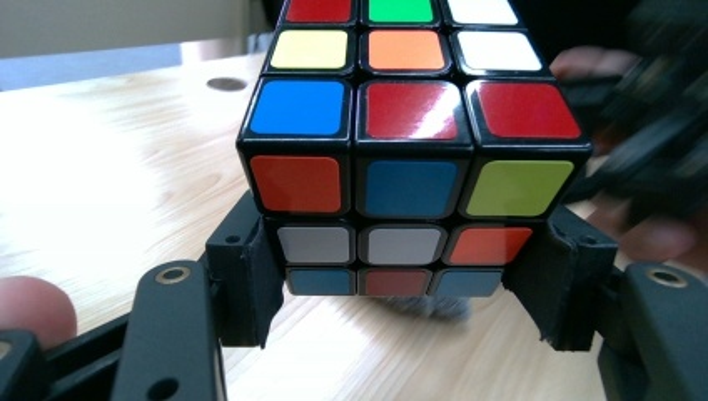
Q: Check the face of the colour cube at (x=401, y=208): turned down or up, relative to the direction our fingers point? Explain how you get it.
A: Normal (right, down, forward): [-0.03, 0.76, -0.65]
Fingers: [0.00, -0.32, 0.95]
Result: down
